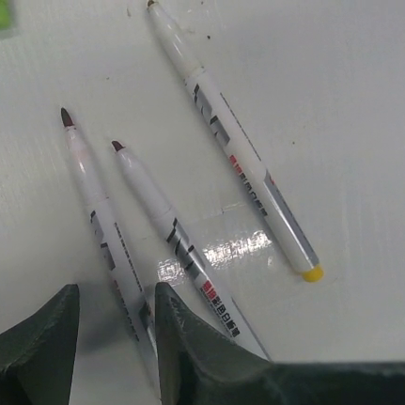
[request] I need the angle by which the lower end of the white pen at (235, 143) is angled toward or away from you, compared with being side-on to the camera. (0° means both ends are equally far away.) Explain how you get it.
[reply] Ends: lower (316, 281); upper (149, 0)
Axis, upper to lower (right, down, forward): x=0.52, y=0.81, z=0.28
Result: away by 13°
